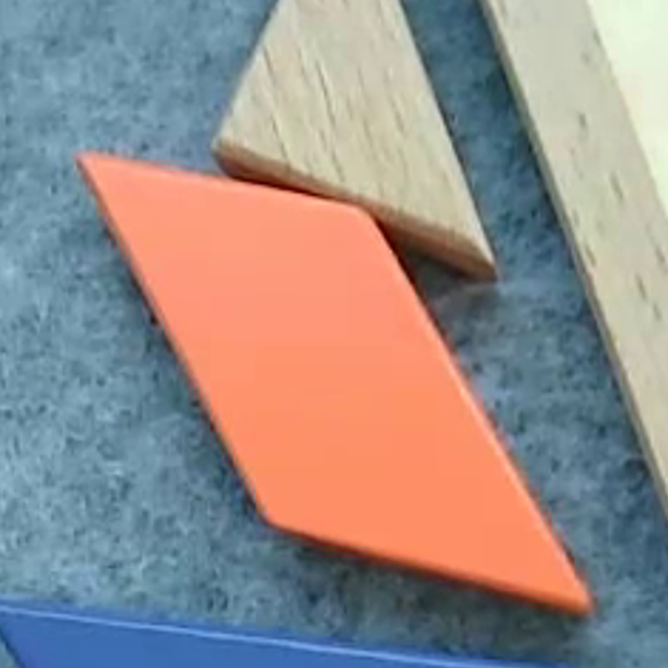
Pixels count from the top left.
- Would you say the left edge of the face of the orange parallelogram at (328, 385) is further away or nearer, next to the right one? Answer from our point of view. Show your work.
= Normal (right, down, forward): [-0.20, -0.32, -0.93]
Result: Further away
